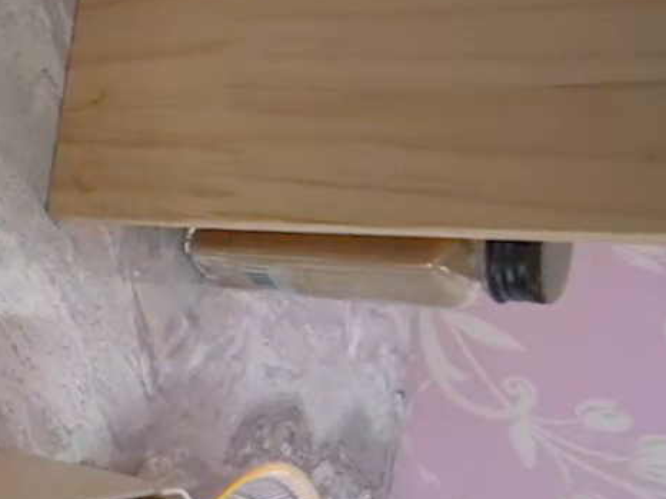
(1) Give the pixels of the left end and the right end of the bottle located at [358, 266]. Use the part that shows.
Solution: [185, 258] and [569, 276]
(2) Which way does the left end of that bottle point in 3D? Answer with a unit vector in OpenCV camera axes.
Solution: [-0.96, -0.05, 0.26]
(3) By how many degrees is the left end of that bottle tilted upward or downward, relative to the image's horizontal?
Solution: Up by 3°
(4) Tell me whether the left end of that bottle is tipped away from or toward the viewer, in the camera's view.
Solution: Away
